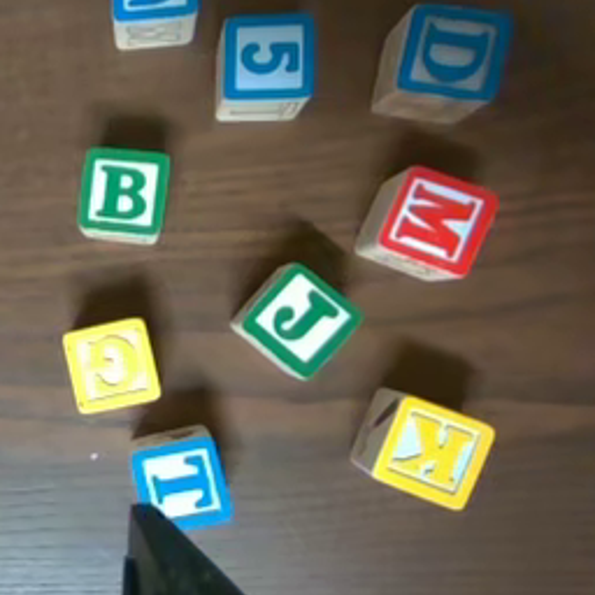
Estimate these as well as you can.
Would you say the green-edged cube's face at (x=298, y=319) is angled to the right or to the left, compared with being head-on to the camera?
Right
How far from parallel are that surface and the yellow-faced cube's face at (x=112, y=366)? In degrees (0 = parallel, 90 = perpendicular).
1 deg
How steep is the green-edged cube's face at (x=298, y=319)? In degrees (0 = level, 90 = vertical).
0 deg
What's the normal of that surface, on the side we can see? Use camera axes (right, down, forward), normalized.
x=0.19, y=-0.03, z=-0.98
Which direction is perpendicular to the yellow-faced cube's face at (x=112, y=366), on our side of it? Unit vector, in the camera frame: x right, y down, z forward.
x=0.20, y=-0.01, z=-0.98
